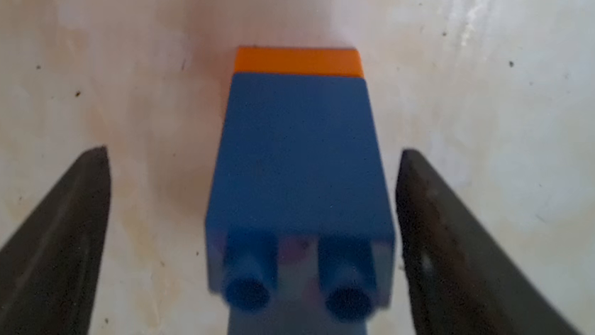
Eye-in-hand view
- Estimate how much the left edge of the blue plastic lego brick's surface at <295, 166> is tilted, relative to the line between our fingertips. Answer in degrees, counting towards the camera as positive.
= -1
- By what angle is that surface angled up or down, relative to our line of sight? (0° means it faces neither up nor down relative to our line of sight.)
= up by 45 degrees
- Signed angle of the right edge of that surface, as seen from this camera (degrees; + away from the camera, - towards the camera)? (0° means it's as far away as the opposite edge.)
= 2
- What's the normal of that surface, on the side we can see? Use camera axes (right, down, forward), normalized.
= x=0.02, y=-0.70, z=-0.71
